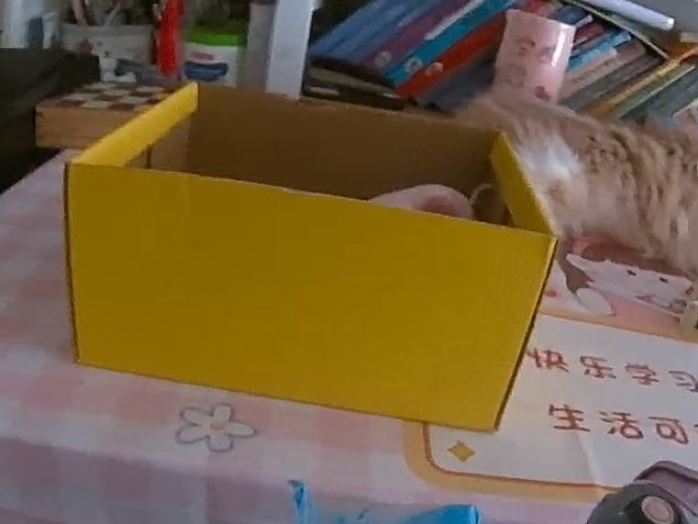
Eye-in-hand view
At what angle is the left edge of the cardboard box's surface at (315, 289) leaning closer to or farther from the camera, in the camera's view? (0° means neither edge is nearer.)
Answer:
Farther by 8°
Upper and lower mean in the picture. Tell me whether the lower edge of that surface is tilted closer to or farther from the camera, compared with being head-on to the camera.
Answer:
Farther
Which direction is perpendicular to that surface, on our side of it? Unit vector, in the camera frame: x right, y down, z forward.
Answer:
(-0.08, 0.43, -0.90)
